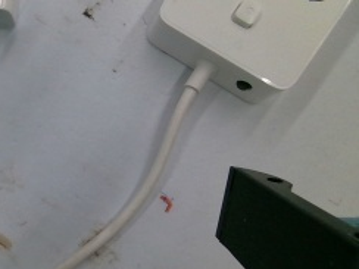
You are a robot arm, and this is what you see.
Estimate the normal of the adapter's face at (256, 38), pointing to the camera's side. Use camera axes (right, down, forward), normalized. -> [0.30, -0.14, -0.94]
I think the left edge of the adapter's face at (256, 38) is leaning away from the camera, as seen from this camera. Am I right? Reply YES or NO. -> NO
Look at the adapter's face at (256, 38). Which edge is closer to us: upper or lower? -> lower
